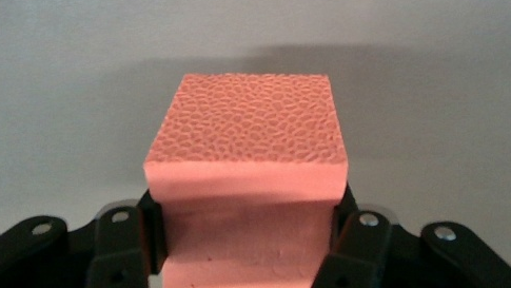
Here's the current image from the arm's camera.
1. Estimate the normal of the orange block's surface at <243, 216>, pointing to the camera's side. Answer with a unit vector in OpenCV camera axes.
(-0.04, 0.55, -0.84)
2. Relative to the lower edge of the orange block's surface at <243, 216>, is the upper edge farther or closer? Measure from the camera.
Closer
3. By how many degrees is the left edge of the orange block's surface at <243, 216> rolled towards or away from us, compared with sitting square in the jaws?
0 degrees
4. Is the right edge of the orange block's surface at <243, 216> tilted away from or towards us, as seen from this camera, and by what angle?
Towards us by 5 degrees
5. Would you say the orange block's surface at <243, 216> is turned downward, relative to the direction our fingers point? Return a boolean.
True
